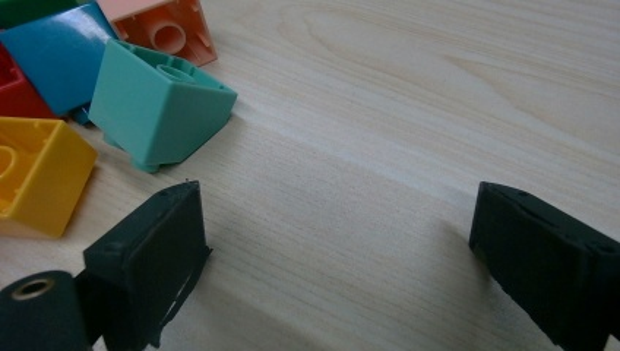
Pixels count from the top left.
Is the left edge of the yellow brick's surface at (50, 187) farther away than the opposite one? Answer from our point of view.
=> no
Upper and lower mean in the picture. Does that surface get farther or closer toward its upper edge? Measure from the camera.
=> closer
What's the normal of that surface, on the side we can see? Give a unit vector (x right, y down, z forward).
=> x=0.99, y=0.11, z=-0.03
